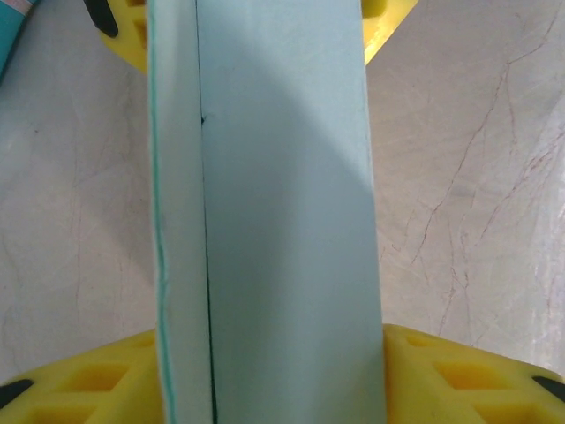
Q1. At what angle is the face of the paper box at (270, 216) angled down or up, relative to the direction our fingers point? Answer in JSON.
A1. {"direction": "up", "degrees": 30}

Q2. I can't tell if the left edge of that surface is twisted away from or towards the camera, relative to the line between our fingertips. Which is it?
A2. Towards

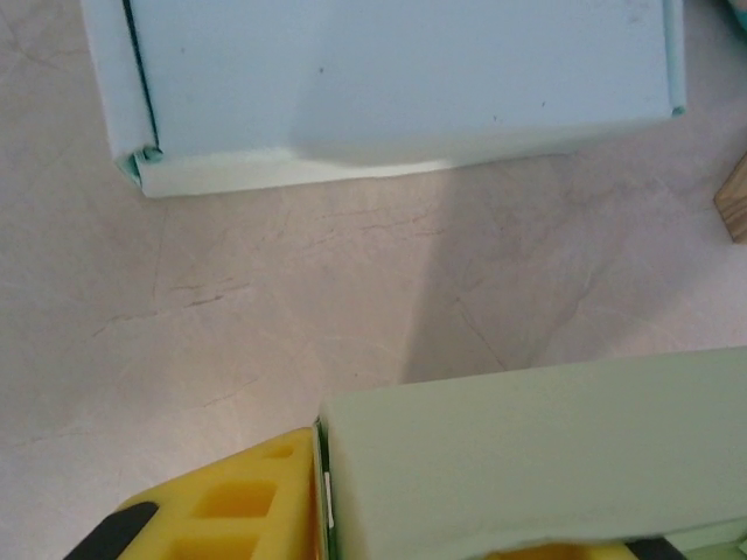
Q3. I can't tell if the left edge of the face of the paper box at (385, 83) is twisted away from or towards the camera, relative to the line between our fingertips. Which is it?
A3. Towards

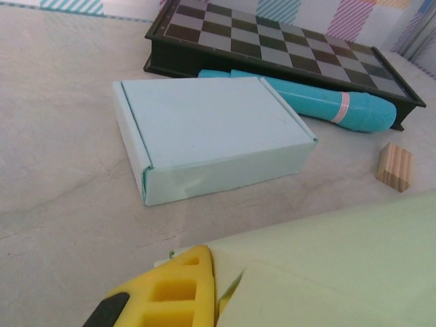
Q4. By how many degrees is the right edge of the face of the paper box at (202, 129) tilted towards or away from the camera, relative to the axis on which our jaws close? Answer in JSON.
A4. {"direction": "away", "degrees": 13}

